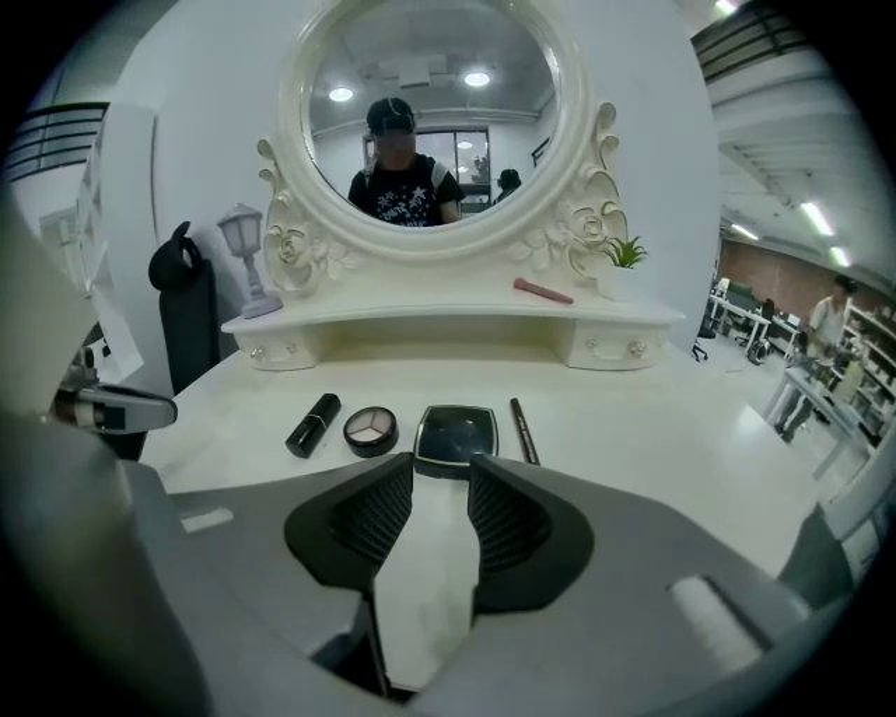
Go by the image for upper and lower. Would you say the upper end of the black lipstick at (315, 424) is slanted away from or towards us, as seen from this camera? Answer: away from us
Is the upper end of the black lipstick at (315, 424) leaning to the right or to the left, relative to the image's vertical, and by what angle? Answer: 36 deg to the right
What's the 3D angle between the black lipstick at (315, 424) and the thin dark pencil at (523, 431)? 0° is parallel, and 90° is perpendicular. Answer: 5 deg
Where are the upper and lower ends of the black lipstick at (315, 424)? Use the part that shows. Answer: (337, 395) and (293, 454)
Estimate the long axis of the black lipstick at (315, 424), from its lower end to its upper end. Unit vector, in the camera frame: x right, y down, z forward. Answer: (0.09, -0.50, 0.86)
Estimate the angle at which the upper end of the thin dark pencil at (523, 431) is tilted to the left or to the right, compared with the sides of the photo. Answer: 17 deg to the left
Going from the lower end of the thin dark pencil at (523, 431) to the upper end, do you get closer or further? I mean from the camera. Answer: further
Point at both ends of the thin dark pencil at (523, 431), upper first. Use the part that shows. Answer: (513, 398) and (534, 466)
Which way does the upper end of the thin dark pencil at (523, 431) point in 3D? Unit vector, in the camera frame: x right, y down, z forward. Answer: (0.02, -0.52, 0.85)
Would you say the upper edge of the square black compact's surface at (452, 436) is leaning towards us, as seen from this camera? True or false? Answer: false
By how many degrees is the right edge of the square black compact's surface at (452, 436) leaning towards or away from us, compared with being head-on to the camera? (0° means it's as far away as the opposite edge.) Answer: 1 deg towards us
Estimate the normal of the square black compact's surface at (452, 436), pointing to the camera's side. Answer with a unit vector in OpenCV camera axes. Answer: (-0.03, -0.86, -0.50)
